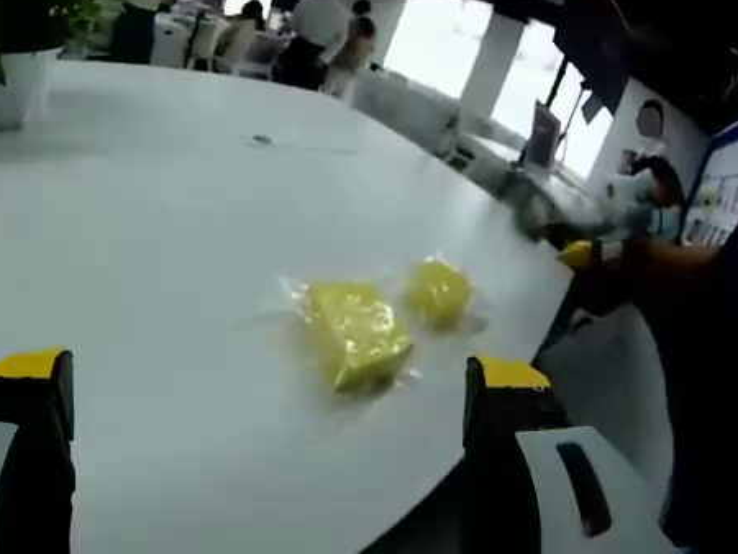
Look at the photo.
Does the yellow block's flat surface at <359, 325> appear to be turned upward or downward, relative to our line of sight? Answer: up
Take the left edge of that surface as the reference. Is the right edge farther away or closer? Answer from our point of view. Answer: farther away
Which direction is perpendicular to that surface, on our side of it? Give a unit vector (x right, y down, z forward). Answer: [0.46, -0.69, -0.56]
